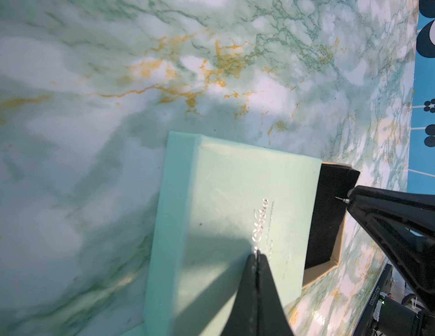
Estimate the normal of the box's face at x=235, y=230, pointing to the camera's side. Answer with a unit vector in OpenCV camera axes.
(0.50, 0.15, -0.85)
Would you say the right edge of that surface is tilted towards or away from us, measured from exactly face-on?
Away from us
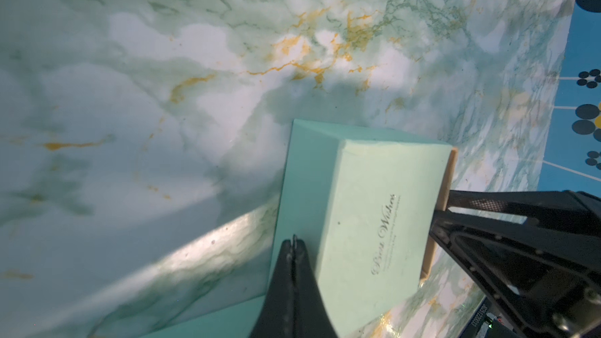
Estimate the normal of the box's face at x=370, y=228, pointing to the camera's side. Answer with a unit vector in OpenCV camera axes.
(0.57, 0.31, -0.76)
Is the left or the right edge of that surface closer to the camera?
The left edge
